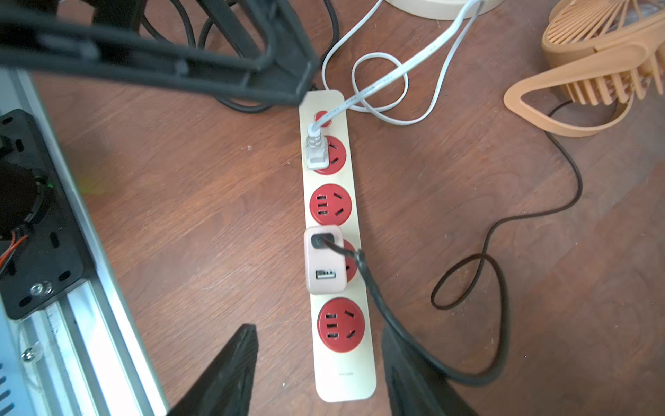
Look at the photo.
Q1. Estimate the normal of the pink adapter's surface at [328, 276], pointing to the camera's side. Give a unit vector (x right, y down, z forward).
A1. [0.05, -0.08, -1.00]

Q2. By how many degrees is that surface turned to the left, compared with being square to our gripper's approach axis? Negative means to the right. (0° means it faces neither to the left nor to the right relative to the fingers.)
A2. -1

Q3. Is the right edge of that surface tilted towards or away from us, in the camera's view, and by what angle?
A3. 2 degrees away

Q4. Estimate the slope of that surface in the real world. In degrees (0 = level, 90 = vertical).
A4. 9 degrees

